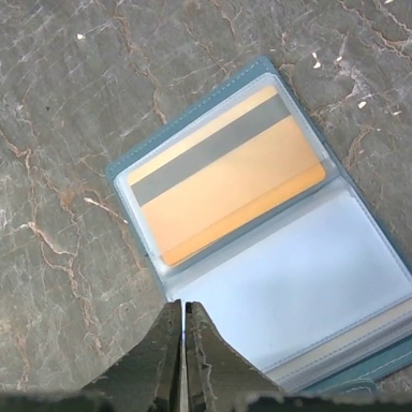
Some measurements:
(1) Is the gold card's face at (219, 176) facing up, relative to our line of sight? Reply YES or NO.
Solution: YES
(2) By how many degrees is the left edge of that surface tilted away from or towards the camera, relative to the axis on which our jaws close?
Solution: Away from the camera by 21°.
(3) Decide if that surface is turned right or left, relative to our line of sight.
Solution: Left.
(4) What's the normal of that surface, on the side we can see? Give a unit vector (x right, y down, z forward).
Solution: x=-0.33, y=-0.25, z=-0.91
